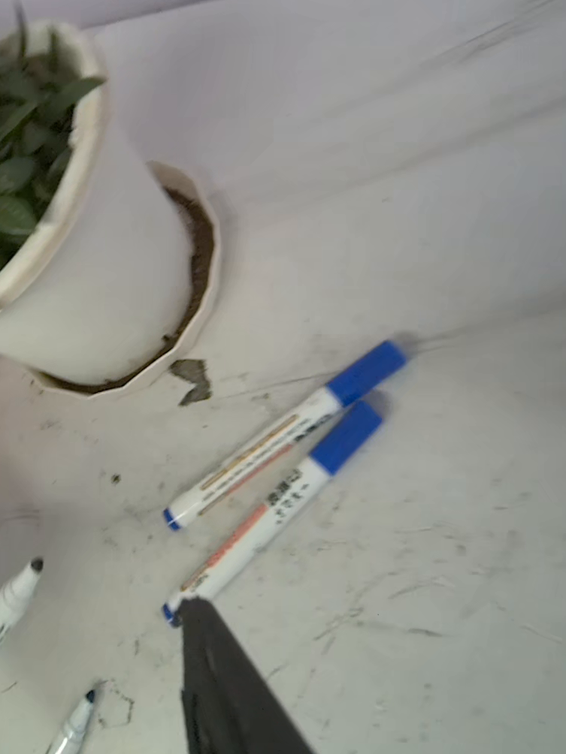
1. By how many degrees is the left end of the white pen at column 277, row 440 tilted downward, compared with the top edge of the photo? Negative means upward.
37
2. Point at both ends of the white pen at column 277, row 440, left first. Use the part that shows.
column 166, row 522 and column 399, row 347
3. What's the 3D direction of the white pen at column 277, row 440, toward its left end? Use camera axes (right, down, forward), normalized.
x=-0.78, y=0.63, z=0.00
